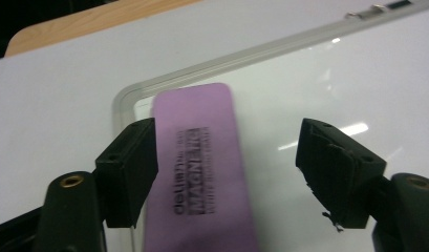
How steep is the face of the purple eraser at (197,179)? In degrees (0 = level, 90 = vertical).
4°

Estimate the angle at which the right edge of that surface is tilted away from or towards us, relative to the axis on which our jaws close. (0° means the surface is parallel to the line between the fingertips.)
towards by 7°

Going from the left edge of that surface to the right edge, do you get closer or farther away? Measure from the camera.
closer

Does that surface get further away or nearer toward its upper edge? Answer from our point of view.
further away

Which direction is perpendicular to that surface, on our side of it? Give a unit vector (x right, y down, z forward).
x=-0.10, y=-0.49, z=-0.86

